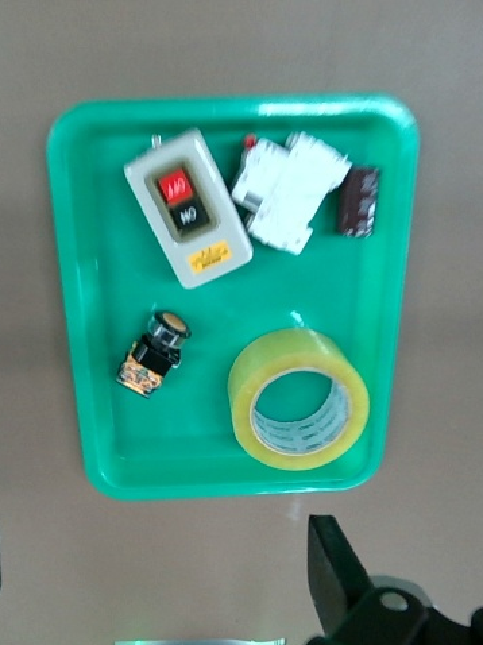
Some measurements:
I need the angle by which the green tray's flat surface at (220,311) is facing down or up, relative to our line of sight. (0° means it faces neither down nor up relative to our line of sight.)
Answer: 20° down
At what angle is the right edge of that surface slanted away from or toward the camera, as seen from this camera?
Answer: 6° away
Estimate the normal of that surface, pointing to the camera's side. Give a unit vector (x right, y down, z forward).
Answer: [0.13, 0.36, -0.92]
